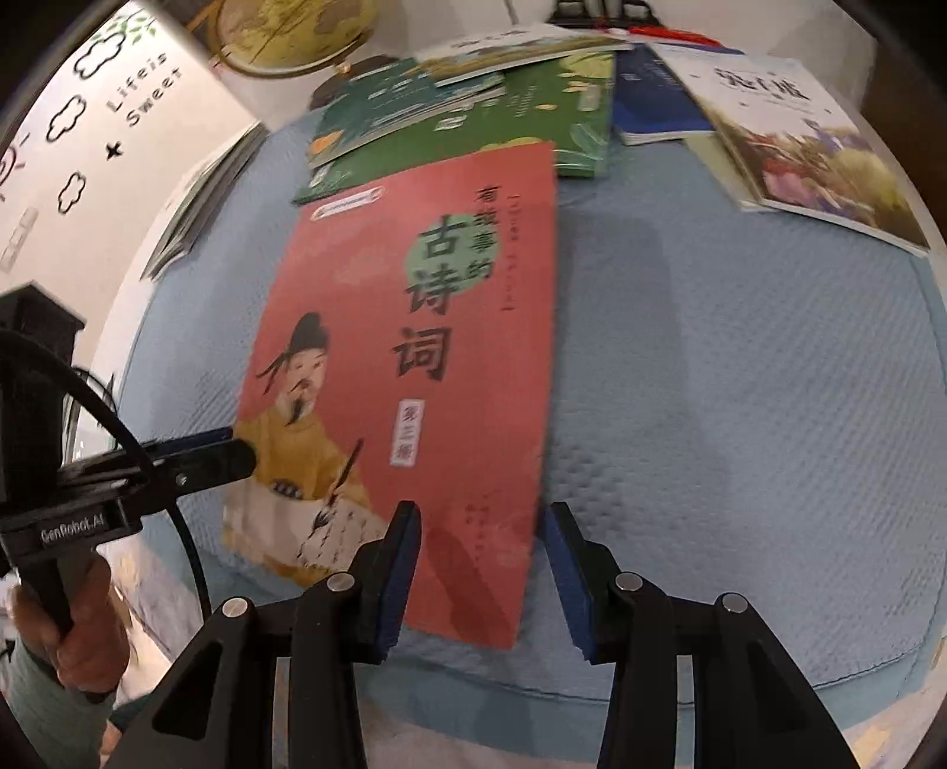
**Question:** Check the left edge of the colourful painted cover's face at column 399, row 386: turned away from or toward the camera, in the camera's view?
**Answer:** away from the camera

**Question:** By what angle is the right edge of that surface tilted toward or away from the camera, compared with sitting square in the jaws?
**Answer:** 18 degrees toward the camera

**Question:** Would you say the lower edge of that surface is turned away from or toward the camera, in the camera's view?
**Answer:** toward the camera

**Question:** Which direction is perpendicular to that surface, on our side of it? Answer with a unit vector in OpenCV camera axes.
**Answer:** [-0.31, -0.27, -0.91]

